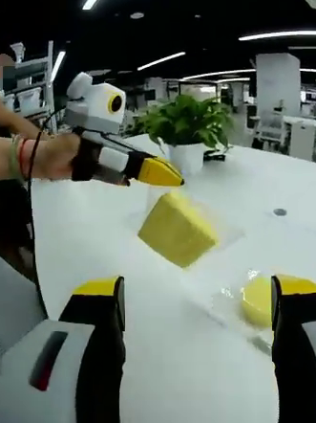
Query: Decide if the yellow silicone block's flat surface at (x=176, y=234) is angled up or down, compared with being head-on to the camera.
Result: Down
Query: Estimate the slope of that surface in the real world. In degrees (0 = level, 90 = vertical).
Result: 73 degrees
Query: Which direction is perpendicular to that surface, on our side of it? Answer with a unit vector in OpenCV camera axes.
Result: x=-0.37, y=0.25, z=-0.89
